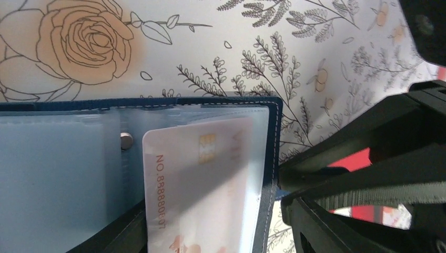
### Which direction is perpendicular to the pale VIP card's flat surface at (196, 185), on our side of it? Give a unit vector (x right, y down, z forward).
x=0.66, y=0.22, z=-0.72

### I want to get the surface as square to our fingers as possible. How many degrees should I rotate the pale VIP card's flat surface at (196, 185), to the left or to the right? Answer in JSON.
{"turn": "left", "degrees": 43}

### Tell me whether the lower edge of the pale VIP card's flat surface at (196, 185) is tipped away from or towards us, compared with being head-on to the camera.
Away

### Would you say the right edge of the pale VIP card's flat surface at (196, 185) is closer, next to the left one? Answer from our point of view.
No

